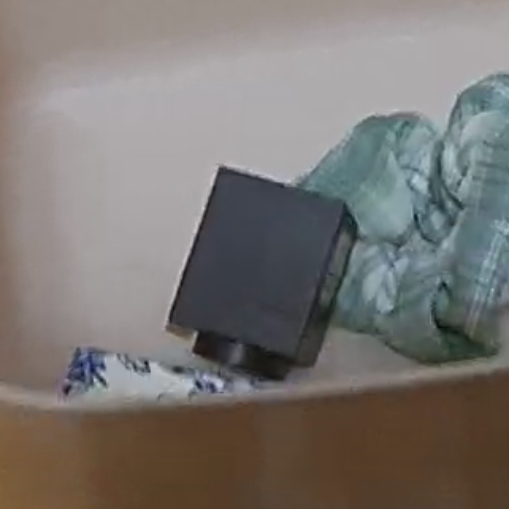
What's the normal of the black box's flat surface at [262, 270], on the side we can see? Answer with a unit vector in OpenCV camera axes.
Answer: (-0.20, -0.27, -0.94)
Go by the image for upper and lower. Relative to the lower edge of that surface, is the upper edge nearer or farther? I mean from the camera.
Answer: farther
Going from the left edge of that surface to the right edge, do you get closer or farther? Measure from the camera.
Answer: closer
